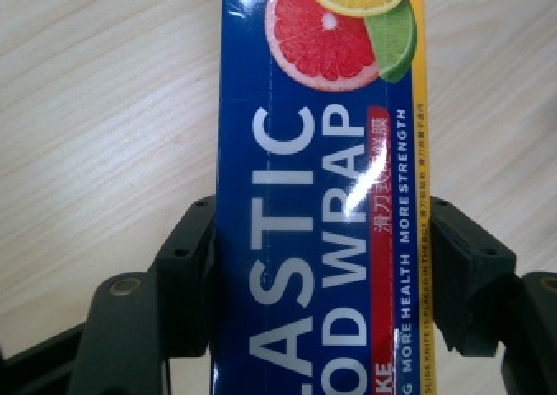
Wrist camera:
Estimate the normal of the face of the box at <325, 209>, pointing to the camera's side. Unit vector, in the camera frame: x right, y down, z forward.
(0.04, -0.13, -0.99)
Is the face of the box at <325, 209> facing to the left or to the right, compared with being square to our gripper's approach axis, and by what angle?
Right by 3°.
